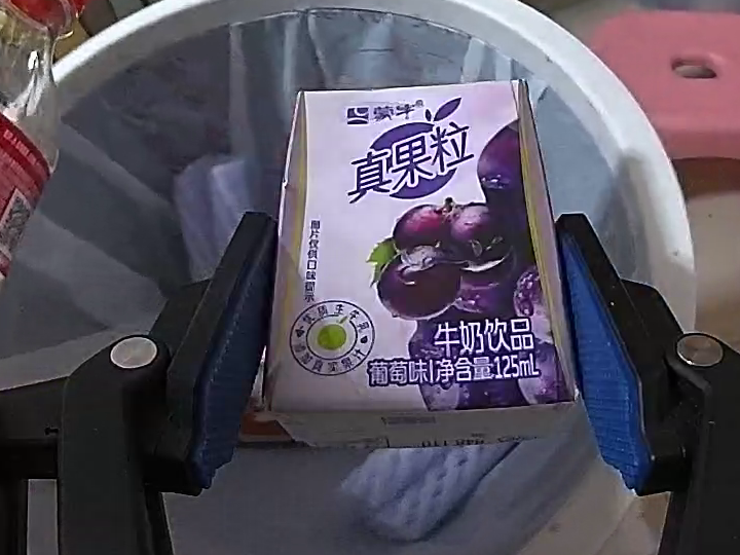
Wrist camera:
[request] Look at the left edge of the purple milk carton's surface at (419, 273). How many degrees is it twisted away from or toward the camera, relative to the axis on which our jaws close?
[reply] 6° away from the camera
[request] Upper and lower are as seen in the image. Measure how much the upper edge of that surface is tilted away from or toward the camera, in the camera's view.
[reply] 27° away from the camera
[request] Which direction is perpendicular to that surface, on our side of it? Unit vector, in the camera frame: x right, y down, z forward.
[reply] [-0.15, -0.44, -0.89]
